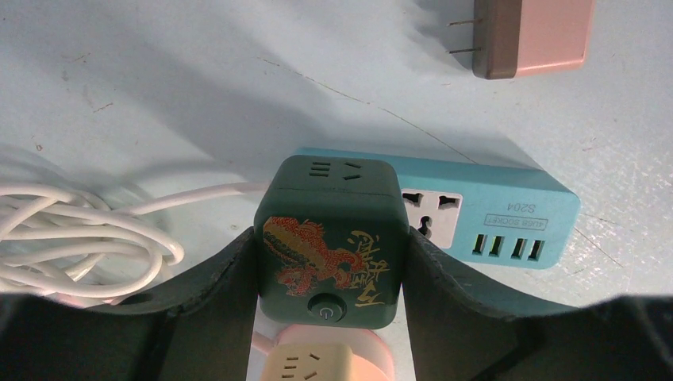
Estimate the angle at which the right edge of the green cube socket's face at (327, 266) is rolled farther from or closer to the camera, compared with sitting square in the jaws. Closer by 3 degrees
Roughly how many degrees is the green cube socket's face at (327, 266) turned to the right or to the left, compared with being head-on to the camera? Left by 5 degrees
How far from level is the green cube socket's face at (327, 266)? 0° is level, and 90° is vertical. 3 degrees
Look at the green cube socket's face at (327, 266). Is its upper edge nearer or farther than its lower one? Nearer
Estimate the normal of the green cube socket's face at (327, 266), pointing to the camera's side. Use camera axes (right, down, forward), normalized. [-0.05, 0.43, -0.90]
